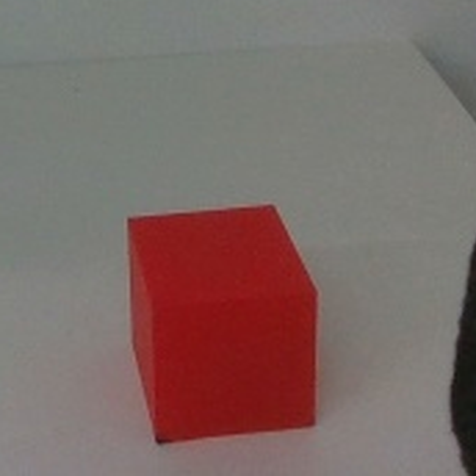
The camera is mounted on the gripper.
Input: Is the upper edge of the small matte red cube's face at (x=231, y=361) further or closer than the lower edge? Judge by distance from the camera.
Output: Closer
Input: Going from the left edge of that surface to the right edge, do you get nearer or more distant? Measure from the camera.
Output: More distant
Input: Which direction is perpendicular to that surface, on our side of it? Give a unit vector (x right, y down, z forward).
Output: (0.23, 0.56, -0.79)
